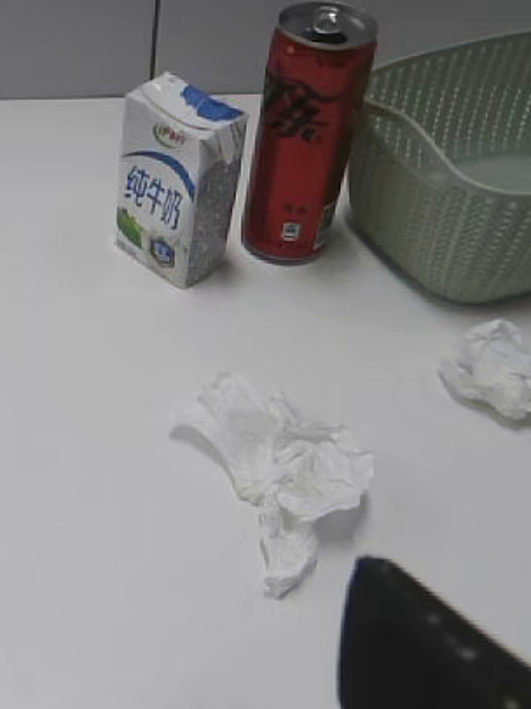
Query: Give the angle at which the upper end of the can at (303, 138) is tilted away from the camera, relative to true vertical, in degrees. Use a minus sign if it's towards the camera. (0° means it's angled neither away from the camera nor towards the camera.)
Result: -1
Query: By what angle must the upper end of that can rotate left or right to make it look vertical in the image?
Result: turn it 11° left
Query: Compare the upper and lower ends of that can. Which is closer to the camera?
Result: upper
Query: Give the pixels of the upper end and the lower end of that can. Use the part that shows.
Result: (330, 1) and (279, 262)
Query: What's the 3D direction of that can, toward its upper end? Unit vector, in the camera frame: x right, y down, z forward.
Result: x=0.13, y=-0.70, z=-0.70
